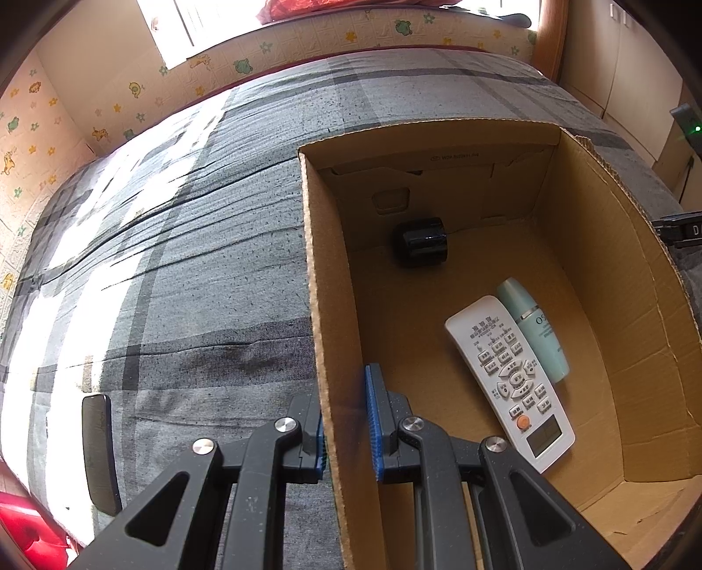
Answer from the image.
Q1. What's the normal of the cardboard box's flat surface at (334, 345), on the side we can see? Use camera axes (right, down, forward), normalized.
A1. (0.91, -0.32, -0.26)

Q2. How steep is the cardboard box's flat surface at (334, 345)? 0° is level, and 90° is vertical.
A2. 76 deg.

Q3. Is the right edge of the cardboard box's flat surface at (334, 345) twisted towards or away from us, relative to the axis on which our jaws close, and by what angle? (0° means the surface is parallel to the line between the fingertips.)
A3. Away by 64 deg.

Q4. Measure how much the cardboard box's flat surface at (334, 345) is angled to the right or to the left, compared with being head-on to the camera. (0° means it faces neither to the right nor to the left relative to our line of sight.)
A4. Right by 67 deg.

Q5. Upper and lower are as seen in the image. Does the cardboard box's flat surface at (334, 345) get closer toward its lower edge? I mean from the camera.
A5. Yes.

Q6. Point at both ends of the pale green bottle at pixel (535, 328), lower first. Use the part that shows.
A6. (563, 378) and (504, 281)

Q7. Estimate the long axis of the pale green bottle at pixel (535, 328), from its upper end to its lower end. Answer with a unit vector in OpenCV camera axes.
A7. (0.39, 0.77, -0.50)

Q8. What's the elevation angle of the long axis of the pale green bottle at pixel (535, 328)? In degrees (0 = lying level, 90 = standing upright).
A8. 1 deg.

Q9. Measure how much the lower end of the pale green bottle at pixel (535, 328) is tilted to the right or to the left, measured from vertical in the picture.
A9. Right by 31 deg.

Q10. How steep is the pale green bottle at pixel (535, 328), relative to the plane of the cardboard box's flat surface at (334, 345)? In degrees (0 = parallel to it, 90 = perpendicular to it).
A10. 14 deg.

